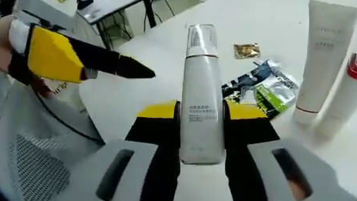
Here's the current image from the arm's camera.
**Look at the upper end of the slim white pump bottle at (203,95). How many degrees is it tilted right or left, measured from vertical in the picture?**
left by 1°

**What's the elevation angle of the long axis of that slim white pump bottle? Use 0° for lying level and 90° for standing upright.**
16°

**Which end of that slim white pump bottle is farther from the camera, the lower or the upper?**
the upper end

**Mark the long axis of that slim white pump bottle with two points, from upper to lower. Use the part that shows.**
(202,24) and (204,164)

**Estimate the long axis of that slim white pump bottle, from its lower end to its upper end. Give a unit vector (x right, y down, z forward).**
(0.07, -0.92, 0.39)

